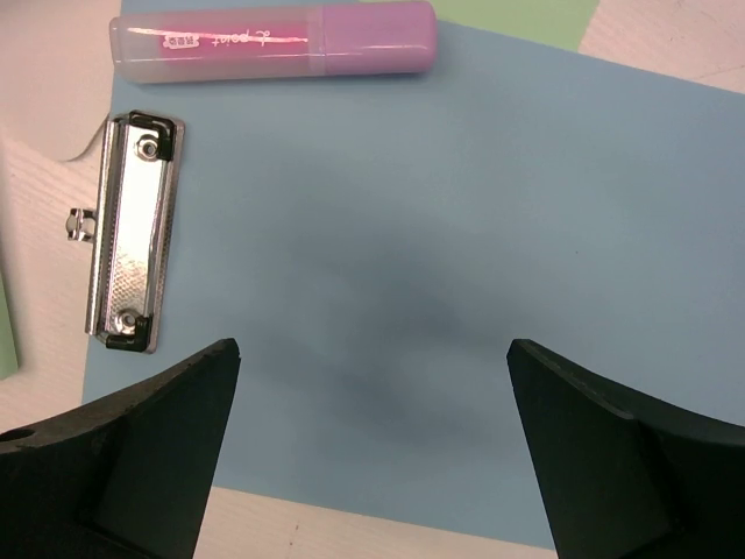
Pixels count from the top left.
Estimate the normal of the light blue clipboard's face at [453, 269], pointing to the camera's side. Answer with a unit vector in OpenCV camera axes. [0.00, 0.17, -0.99]
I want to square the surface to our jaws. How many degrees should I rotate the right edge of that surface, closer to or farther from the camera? 0°
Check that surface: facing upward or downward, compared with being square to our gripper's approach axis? Up
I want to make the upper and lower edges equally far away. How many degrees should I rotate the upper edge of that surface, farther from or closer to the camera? Turn it 9° farther from the camera
